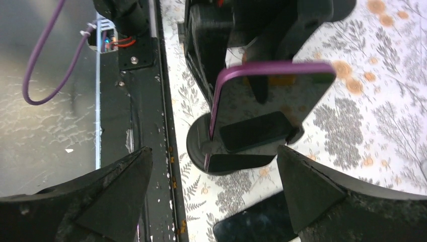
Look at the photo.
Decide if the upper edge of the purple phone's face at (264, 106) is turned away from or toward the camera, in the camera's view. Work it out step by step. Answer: Normal (right, down, forward): (0.15, 0.82, -0.55)
Result: toward
